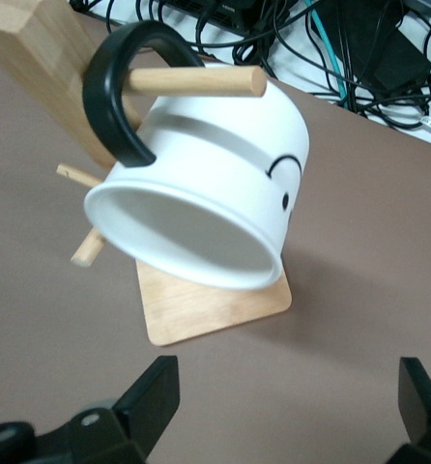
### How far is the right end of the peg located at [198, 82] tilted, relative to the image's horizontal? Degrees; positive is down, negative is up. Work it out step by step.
Ends: right [268, 81]; left [122, 82]
Result: 0

